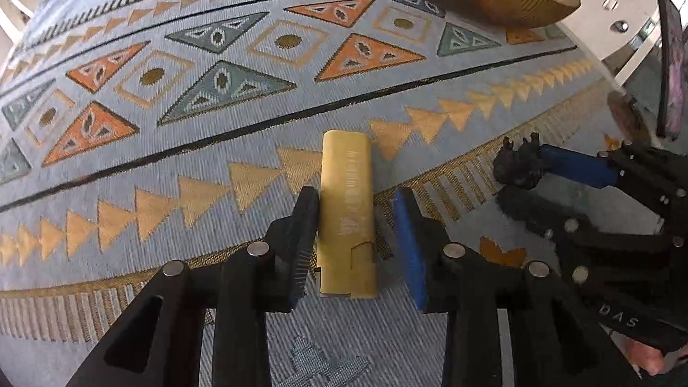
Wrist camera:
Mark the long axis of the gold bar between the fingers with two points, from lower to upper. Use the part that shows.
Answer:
x=347, y=299 and x=346, y=129
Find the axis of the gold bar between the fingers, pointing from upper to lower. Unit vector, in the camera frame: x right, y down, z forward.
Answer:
[0.00, 0.94, -0.33]
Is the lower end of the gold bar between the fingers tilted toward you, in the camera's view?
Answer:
Yep
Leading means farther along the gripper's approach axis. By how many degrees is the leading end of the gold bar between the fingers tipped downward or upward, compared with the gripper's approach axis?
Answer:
Up by 41 degrees
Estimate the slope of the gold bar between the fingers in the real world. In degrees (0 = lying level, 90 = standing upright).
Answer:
3 degrees
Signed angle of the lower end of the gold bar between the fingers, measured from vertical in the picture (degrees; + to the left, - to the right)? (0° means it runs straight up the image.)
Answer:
0
